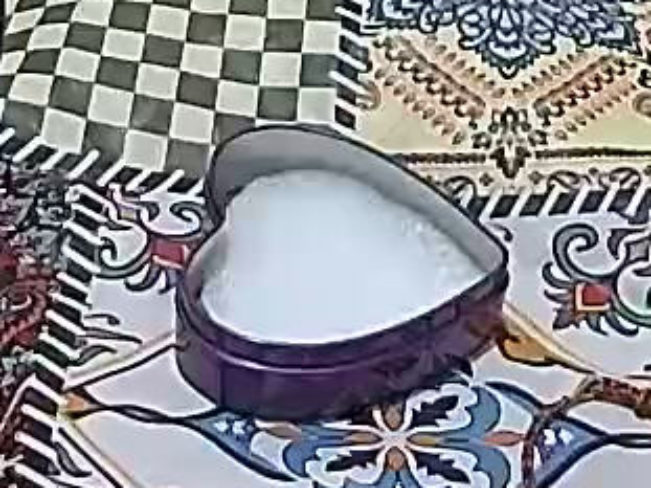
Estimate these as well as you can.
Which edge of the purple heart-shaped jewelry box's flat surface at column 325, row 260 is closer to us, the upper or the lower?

Lower

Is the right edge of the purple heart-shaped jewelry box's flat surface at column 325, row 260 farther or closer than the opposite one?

Farther

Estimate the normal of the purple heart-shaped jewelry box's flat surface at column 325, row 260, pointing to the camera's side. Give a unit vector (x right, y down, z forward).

(0.18, -0.63, -0.75)

